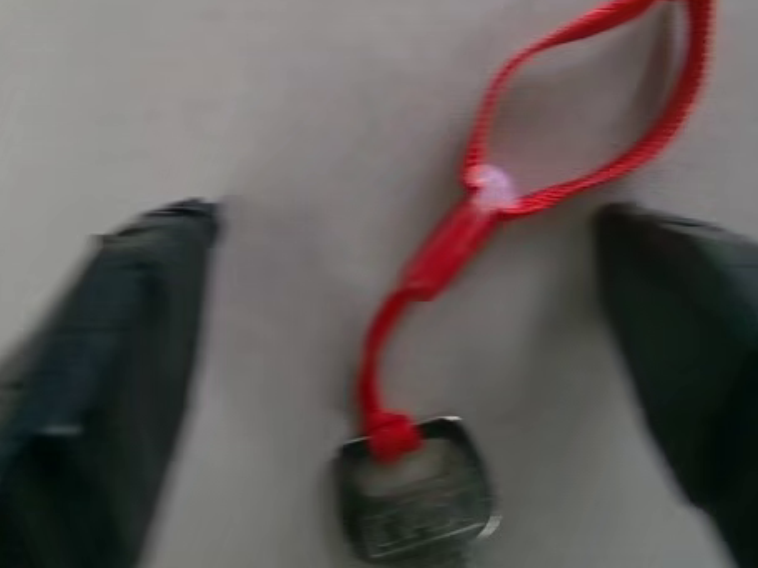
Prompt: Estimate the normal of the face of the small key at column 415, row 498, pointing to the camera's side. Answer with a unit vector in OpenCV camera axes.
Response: x=-0.01, y=0.00, z=-1.00

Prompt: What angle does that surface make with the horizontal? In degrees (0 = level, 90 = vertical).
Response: 1°

